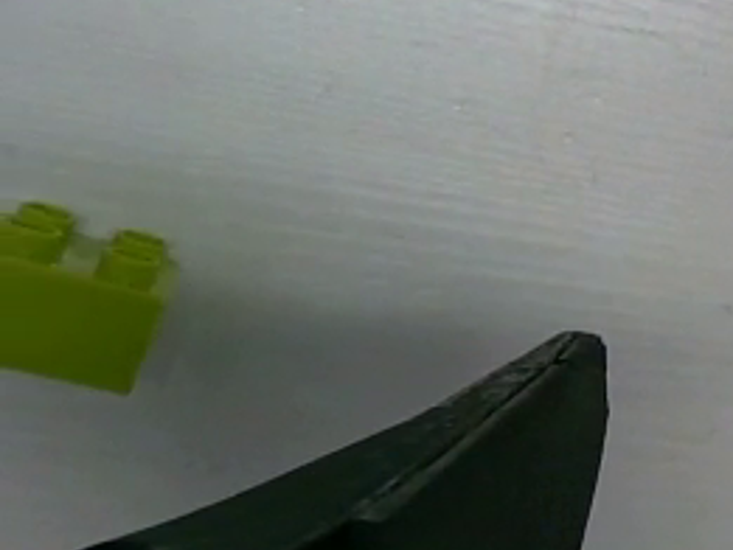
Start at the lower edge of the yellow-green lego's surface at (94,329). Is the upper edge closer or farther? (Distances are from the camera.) Closer.
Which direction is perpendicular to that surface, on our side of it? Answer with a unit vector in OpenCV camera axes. x=0.07, y=0.23, z=-0.97
